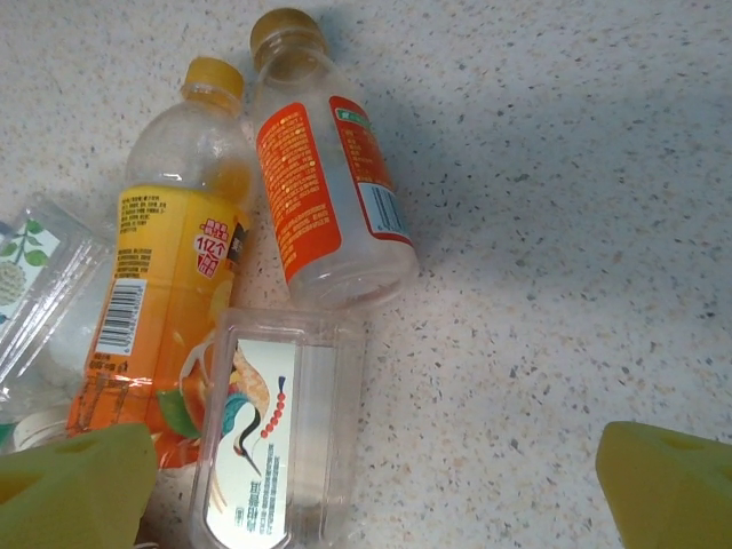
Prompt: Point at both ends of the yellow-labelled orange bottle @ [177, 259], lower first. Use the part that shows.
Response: [130, 465] and [223, 61]

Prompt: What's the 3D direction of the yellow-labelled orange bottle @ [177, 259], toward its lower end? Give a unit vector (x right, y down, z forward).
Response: (-0.10, 0.95, -0.28)

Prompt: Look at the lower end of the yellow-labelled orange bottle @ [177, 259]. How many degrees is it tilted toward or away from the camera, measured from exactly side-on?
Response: Toward by 17 degrees.

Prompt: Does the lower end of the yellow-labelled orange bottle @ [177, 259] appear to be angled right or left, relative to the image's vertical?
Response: Left.

